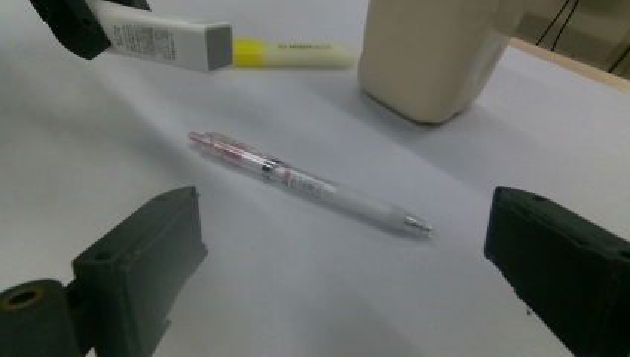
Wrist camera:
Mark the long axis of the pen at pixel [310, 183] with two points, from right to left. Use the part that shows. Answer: [430, 233] and [189, 134]
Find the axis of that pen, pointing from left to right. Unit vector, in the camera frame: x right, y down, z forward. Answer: (0.91, 0.37, -0.21)
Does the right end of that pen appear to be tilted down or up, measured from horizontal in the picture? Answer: Down
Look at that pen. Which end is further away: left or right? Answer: Left
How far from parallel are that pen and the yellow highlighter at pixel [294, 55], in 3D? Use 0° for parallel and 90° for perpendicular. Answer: 32 degrees
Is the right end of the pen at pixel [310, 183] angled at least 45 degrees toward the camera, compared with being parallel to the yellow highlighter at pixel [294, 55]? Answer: No
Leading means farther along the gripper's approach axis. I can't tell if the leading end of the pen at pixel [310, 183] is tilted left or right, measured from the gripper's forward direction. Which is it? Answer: Left
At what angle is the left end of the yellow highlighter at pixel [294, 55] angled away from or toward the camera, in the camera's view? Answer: 6 degrees toward
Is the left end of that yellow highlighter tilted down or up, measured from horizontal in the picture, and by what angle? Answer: 1 degree up
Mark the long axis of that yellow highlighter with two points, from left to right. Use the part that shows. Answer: [233, 54] and [354, 56]
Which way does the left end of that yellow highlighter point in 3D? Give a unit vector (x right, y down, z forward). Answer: (-0.99, 0.04, -0.16)
